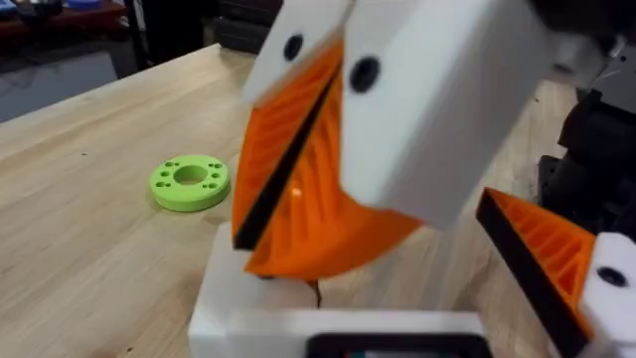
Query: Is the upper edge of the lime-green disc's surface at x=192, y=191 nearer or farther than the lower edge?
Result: Farther.
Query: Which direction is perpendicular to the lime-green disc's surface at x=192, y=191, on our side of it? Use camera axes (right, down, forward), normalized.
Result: [0.08, -0.78, -0.62]
